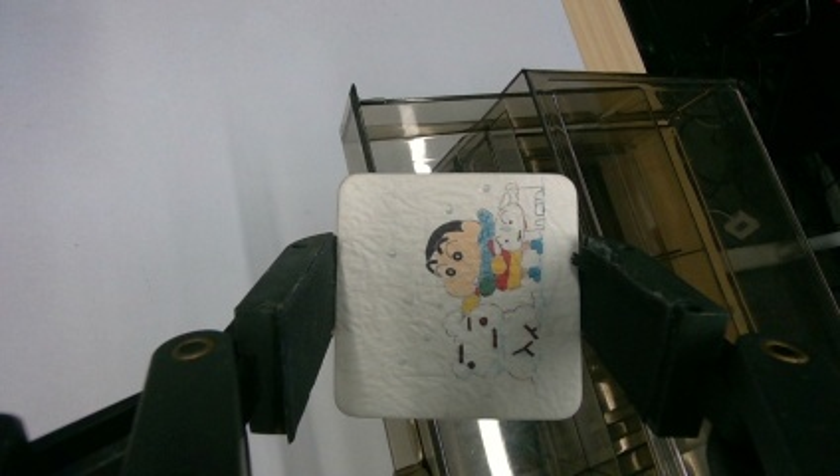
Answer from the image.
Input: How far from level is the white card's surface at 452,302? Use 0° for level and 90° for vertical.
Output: 26 degrees
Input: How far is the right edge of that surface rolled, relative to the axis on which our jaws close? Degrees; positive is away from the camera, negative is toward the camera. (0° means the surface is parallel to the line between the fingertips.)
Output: -3
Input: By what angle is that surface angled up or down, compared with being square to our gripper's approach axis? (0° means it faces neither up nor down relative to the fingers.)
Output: up by 22 degrees
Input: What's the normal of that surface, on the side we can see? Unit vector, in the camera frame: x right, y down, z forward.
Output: x=-0.05, y=-0.07, z=-1.00
